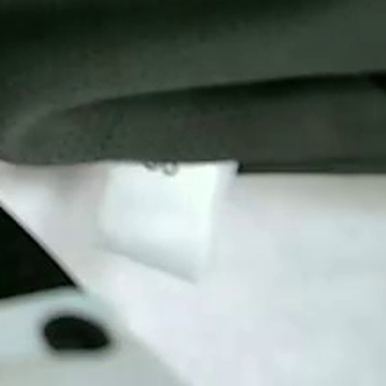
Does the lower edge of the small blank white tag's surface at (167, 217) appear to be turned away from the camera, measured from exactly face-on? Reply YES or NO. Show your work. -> Normal (right, down, forward): (0.25, 0.53, -0.81)
Result: YES
